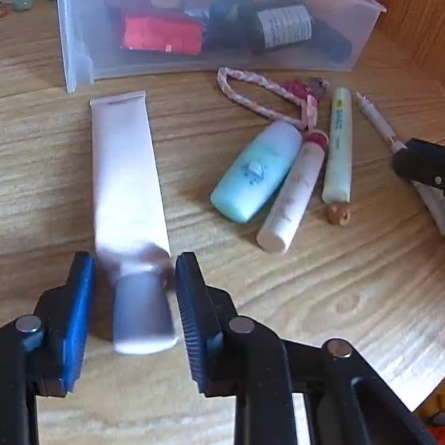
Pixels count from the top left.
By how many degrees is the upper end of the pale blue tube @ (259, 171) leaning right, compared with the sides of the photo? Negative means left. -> 39
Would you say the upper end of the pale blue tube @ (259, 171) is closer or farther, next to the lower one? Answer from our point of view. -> Farther.
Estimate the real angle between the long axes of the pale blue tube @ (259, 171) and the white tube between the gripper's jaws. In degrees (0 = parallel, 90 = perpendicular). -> 49°.
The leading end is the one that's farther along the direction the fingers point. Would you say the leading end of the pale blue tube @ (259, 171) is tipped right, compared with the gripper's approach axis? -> Yes.
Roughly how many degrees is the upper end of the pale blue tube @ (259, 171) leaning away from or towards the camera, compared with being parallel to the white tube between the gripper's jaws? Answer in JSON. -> {"direction": "away", "degrees": 9}
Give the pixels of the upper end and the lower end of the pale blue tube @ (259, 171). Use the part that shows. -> (294, 127) and (223, 215)
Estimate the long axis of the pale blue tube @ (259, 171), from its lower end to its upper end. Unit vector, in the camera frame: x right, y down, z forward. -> [0.56, -0.65, 0.51]
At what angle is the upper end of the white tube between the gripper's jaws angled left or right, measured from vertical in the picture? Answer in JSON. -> {"direction": "left", "degrees": 7}
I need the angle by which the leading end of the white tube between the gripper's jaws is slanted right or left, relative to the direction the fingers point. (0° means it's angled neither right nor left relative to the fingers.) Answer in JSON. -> {"direction": "left", "degrees": 7}
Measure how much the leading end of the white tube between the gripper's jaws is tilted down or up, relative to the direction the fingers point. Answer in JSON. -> {"direction": "up", "degrees": 37}
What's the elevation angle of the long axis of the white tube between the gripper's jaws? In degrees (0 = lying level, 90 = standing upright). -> 1°.
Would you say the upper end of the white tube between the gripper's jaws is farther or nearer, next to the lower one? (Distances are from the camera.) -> Farther.
